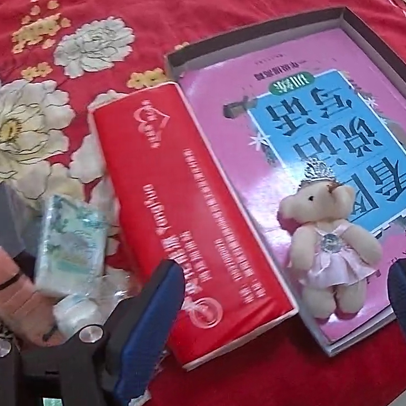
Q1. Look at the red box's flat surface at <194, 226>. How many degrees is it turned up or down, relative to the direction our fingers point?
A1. up by 44°

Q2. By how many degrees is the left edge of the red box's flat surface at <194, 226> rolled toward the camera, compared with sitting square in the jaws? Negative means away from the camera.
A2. 10

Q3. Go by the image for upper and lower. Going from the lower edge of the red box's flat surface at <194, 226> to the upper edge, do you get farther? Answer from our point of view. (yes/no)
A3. yes

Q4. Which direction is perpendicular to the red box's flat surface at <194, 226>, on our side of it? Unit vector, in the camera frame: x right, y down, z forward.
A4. x=-0.04, y=-0.39, z=-0.92

